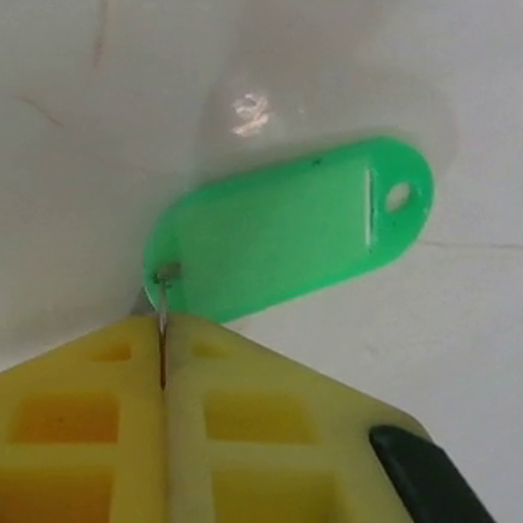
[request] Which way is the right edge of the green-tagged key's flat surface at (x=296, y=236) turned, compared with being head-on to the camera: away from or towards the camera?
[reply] Away
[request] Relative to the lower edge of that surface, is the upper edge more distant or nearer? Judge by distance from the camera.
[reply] Nearer
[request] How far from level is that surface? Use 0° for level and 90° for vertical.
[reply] 1°
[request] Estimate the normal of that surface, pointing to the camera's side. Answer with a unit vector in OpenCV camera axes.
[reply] (0.40, 0.53, -0.74)
